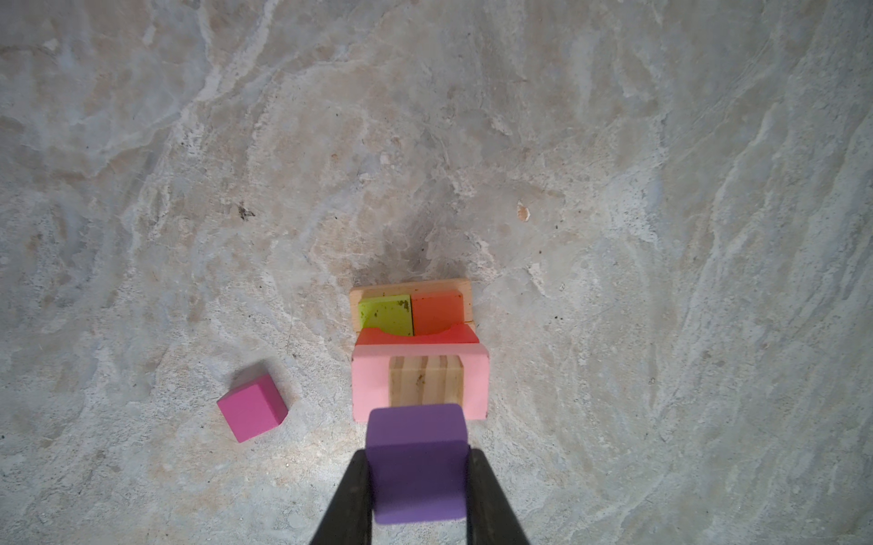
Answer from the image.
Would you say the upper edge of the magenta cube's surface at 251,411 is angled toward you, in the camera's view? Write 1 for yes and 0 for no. 1
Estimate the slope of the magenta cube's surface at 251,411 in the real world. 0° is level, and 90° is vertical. 1 degree
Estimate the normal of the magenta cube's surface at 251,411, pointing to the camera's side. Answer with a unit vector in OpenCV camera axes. (0.09, 0.09, -0.99)
